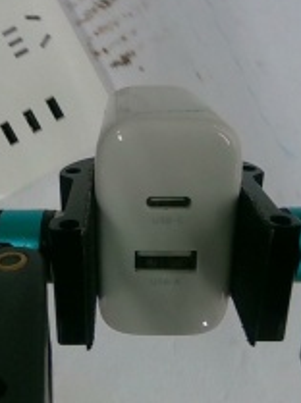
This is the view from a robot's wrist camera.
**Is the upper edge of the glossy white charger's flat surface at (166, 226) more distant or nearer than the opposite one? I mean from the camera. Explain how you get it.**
Normal (right, down, forward): (0.08, 0.35, -0.93)
Result: nearer

